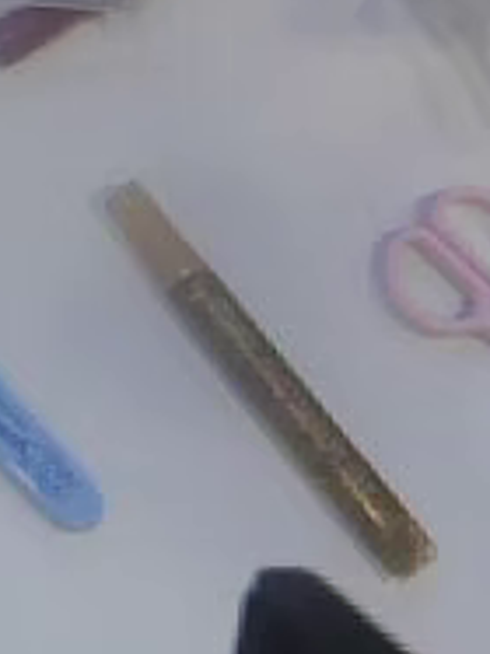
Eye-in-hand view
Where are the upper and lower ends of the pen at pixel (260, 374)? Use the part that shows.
(114, 190) and (417, 570)
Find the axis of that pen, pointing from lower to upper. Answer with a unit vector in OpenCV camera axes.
x=-0.61, y=-0.79, z=0.04
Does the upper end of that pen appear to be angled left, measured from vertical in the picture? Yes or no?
yes
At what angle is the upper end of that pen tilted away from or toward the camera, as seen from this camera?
away by 1°
